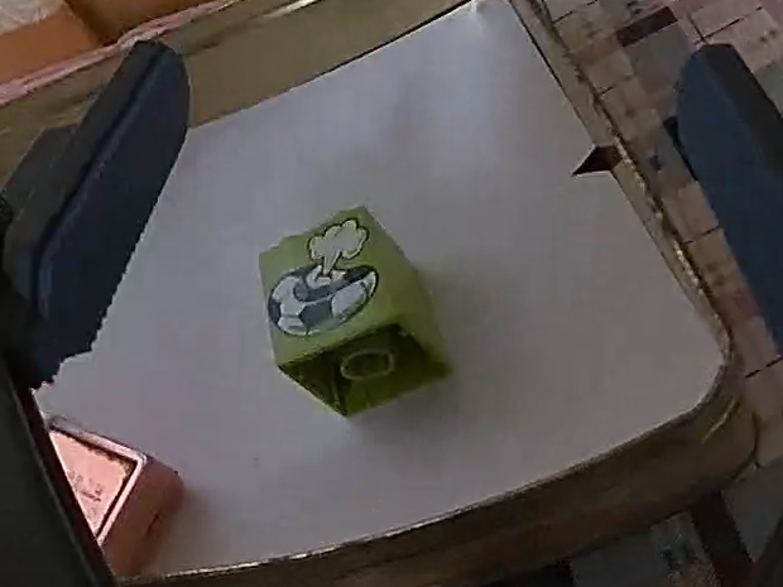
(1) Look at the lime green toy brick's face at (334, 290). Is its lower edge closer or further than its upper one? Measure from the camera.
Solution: closer
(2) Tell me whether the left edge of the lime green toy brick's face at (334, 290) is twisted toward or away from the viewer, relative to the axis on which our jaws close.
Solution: away from the viewer
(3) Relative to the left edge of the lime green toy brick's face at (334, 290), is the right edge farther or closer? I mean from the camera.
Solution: closer
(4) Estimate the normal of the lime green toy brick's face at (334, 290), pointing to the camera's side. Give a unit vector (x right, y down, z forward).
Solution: (-0.43, -0.49, -0.75)
